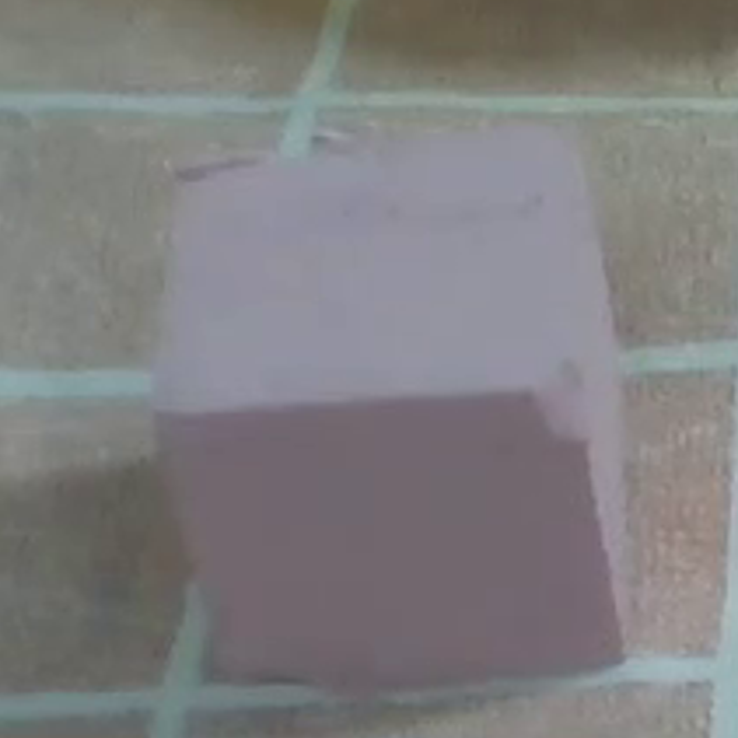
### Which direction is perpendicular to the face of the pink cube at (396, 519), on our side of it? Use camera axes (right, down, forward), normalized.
x=-0.12, y=0.68, z=-0.72

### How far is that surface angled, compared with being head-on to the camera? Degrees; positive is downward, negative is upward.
46

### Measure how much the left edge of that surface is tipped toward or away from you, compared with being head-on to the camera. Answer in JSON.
{"direction": "away", "degrees": 9}

